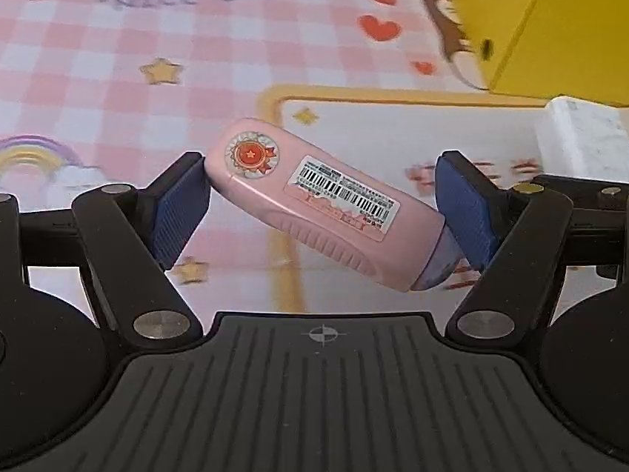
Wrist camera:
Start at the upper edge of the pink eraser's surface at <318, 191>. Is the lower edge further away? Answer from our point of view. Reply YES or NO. NO
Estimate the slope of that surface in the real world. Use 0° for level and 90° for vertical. 16°
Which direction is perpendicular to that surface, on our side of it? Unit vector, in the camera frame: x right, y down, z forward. [0.08, -0.28, -0.96]
